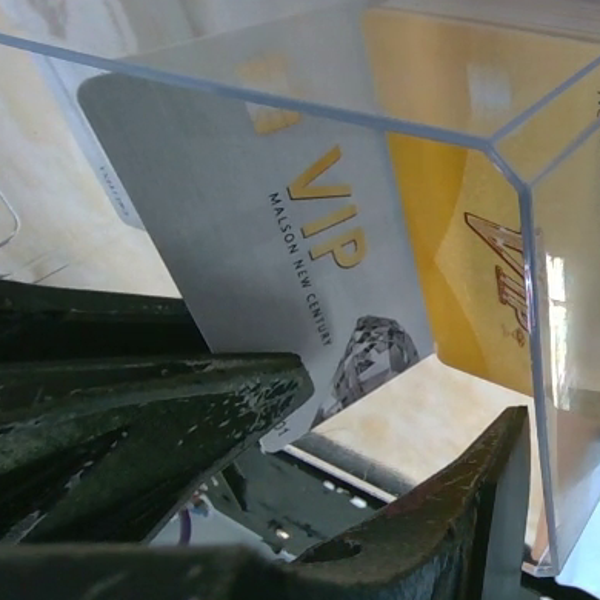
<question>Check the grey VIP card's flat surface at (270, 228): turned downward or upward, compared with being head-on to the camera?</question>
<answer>Down</answer>
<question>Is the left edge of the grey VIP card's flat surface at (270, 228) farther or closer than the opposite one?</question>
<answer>Closer</answer>
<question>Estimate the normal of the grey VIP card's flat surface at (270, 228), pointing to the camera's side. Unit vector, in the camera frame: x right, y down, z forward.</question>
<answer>x=0.50, y=0.39, z=-0.77</answer>
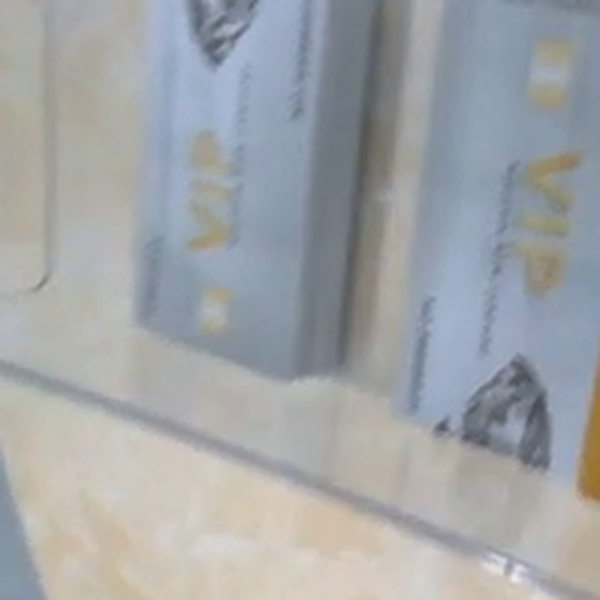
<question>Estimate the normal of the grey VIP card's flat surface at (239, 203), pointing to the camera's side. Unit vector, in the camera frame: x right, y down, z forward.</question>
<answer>x=-0.65, y=0.11, z=-0.75</answer>
